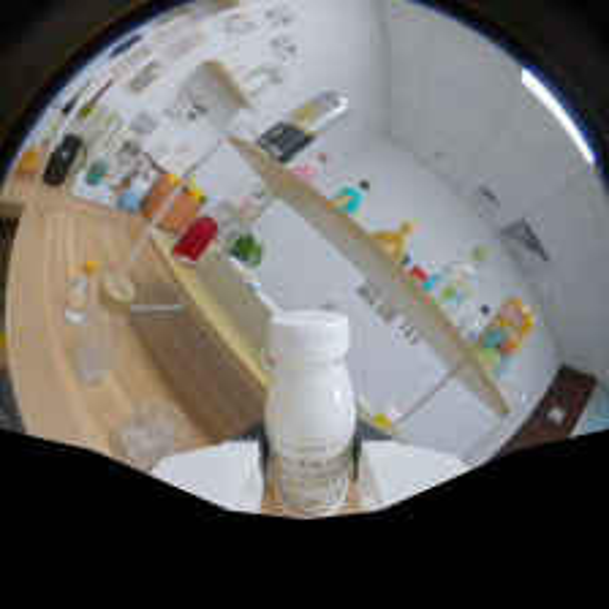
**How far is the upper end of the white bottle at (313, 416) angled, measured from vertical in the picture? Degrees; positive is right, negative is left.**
-1

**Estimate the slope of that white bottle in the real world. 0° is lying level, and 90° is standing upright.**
43 deg

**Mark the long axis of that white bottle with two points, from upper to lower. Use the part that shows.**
(311, 310) and (314, 517)

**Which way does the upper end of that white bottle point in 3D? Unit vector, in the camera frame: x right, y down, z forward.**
[-0.03, -1.00, -0.06]

